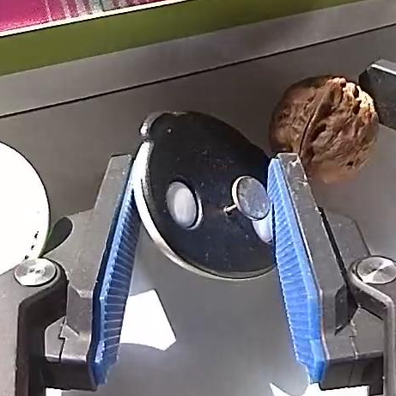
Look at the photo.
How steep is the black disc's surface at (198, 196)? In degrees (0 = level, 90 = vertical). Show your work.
Normal (right, down, forward): [0.58, -0.29, -0.77]
Up: [0.18, -0.31, -0.93]
Result: 25°
